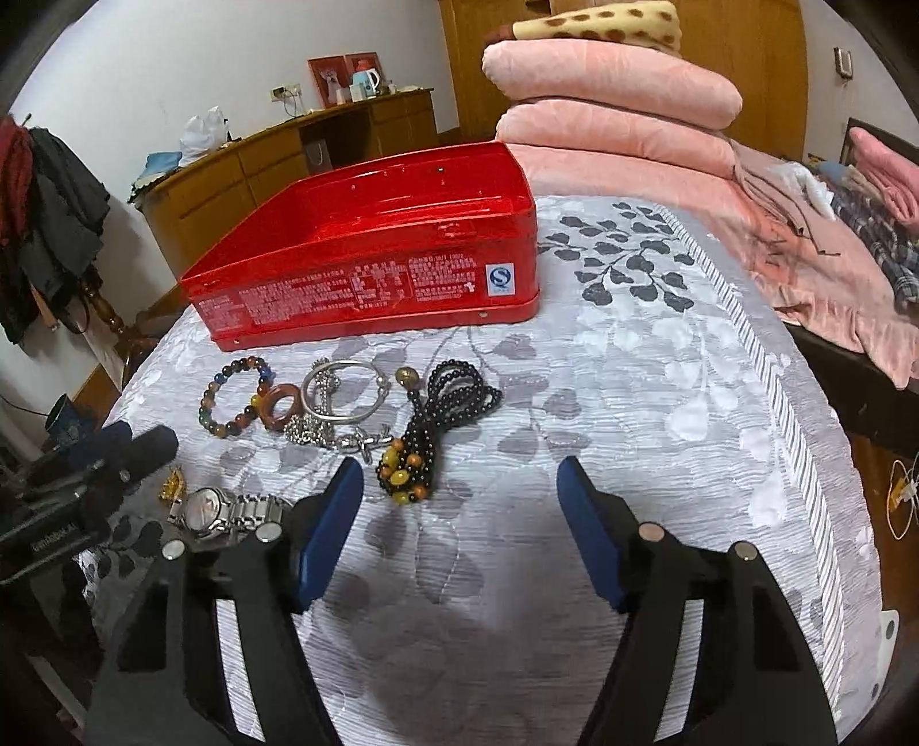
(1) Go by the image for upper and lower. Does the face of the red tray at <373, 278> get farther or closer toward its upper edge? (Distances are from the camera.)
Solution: closer
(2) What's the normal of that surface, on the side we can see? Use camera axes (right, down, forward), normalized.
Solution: [-0.04, 0.72, -0.69]
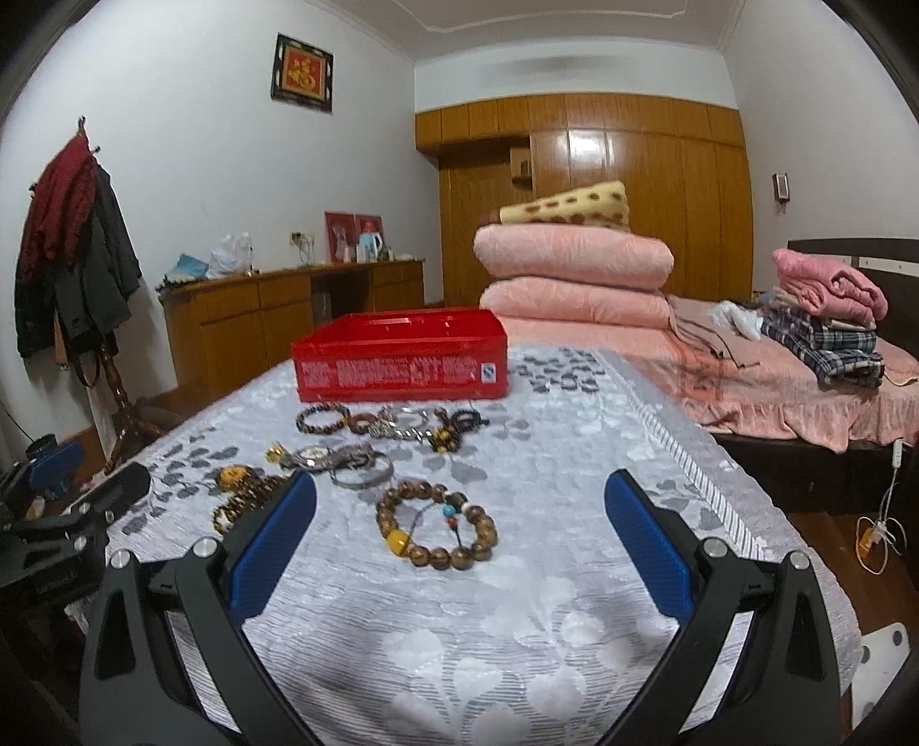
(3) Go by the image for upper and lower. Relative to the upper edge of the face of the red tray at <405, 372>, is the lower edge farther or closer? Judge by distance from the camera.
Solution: farther
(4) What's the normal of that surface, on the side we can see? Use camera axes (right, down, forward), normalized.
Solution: [0.00, 0.29, -0.96]
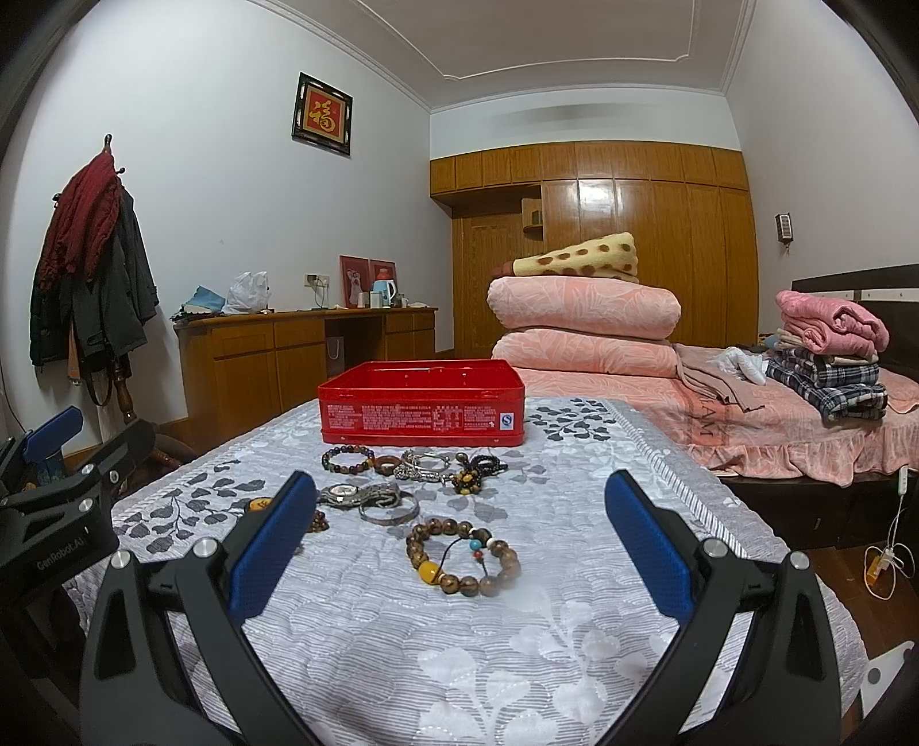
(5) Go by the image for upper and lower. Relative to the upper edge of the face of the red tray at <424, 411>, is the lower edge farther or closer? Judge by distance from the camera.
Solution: farther
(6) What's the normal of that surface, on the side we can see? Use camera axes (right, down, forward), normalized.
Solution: [-0.03, 0.16, -0.99]
